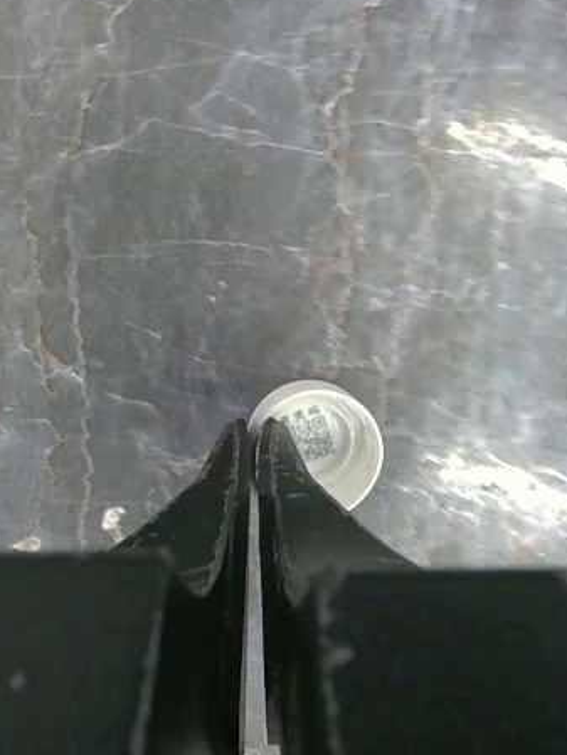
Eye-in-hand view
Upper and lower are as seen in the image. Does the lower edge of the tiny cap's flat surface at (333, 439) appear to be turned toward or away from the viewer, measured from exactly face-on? away from the viewer
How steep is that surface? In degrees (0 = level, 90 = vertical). 7°
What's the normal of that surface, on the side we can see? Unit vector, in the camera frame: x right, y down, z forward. (0.04, 0.24, -0.97)
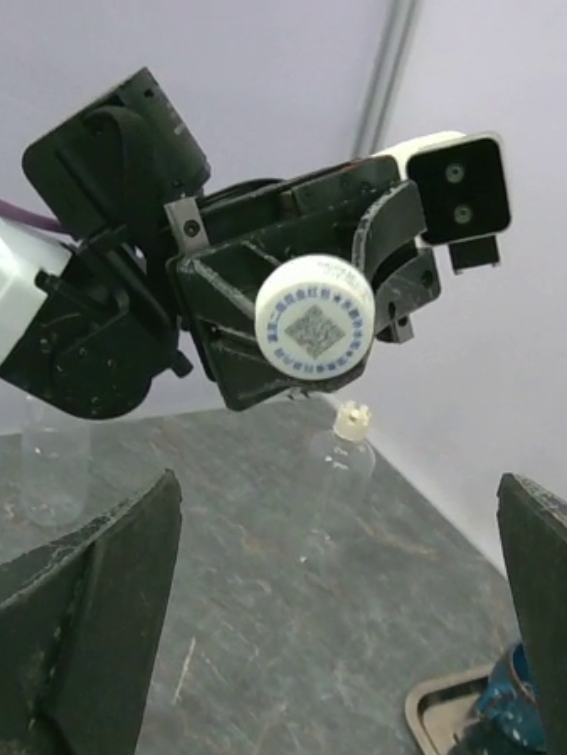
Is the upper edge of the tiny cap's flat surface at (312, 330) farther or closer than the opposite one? closer
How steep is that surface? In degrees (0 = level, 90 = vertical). 83°
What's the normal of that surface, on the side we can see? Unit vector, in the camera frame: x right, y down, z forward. (-0.07, 0.57, -0.82)
